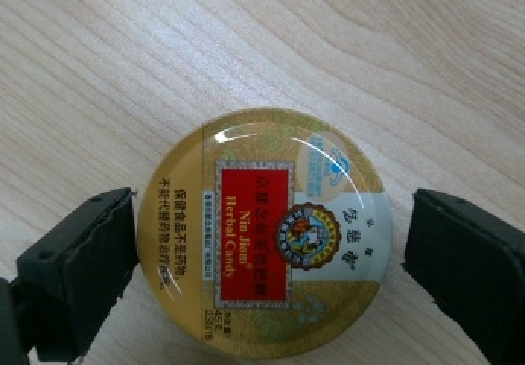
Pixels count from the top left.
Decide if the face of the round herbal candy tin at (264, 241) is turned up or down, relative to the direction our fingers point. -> up
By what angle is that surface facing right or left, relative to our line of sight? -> 5° right
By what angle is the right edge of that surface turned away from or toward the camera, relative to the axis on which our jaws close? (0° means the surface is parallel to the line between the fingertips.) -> 0°
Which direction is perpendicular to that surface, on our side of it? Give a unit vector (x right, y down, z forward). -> x=0.08, y=0.05, z=-1.00
